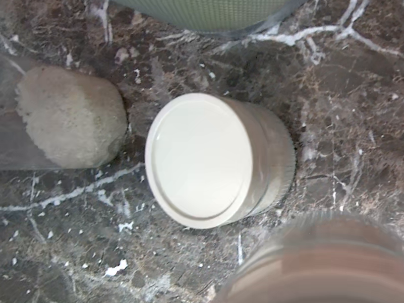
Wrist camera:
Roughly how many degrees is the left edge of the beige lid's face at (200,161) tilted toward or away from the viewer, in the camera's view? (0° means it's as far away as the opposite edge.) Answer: 37 degrees away
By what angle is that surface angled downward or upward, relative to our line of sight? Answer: 5 degrees down
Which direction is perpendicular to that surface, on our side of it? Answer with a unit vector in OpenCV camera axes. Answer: [-0.60, 0.04, -0.80]
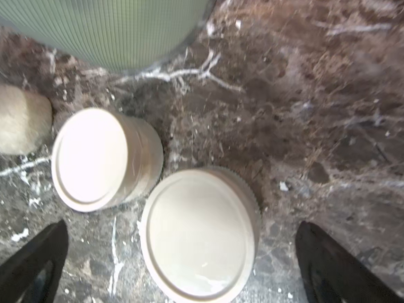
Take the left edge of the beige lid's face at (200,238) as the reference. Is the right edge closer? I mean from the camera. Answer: Yes
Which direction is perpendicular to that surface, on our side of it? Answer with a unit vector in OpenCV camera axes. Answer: [-0.27, 0.00, -0.96]
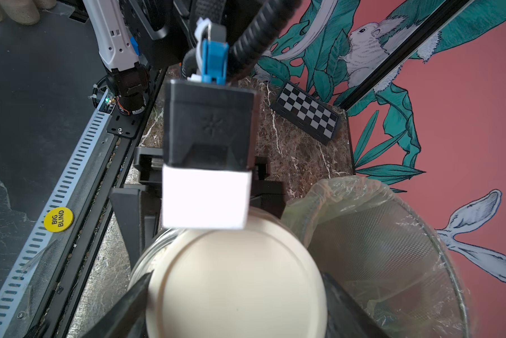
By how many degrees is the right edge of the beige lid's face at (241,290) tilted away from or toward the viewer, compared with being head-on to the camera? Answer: 2 degrees away
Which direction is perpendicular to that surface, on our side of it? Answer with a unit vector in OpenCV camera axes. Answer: [0.10, -0.04, -0.99]
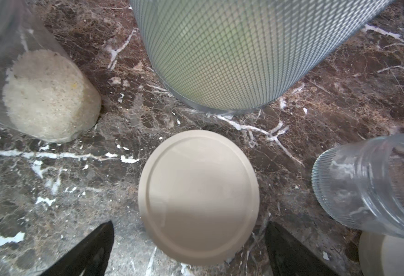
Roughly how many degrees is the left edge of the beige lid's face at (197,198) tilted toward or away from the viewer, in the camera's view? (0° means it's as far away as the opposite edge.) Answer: 6 degrees toward
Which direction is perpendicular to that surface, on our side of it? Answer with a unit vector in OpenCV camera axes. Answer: [0.13, -0.28, -0.95]
